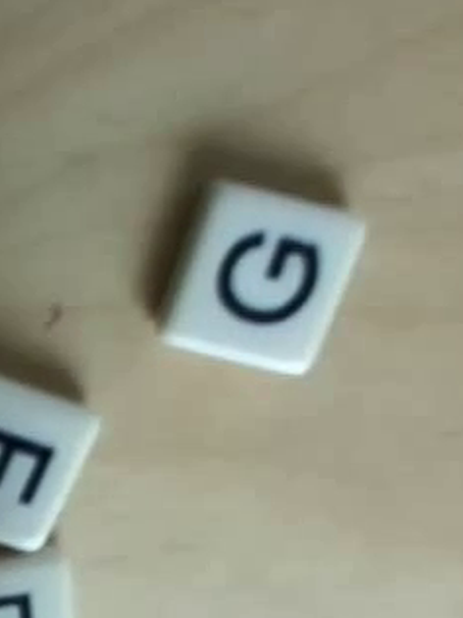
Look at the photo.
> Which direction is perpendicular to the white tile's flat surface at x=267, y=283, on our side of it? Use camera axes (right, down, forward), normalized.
x=0.34, y=0.26, z=-0.90
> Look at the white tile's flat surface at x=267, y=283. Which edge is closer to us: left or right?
the left edge
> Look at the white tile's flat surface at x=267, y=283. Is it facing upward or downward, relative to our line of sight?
downward
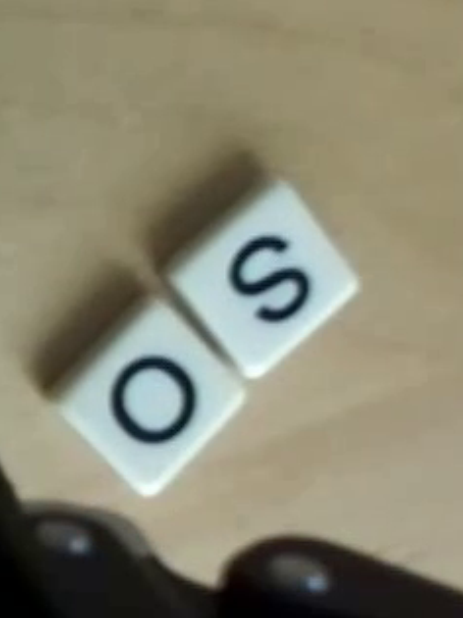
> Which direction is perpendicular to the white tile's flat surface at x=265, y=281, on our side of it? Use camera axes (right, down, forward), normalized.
x=0.48, y=0.14, z=-0.87
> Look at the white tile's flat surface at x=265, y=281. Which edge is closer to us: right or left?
the left edge
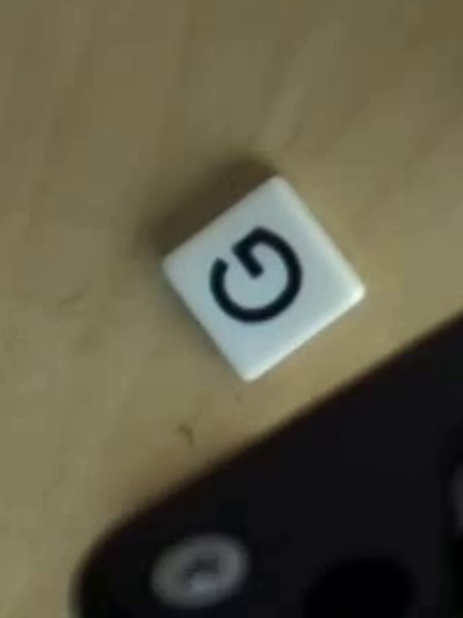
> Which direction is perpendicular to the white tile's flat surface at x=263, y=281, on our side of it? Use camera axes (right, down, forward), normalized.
x=-0.29, y=0.25, z=-0.92
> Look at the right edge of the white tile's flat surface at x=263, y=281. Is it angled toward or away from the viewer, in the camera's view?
toward the viewer
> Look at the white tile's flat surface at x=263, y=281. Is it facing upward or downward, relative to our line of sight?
downward
